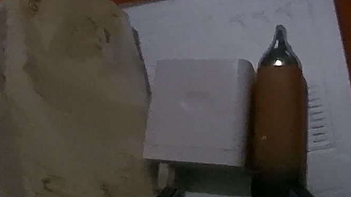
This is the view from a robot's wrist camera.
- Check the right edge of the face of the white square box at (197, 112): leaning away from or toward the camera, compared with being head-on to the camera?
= toward
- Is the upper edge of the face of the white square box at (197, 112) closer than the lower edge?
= no
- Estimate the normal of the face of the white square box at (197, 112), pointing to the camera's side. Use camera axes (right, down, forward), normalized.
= (-0.22, -0.31, -0.92)
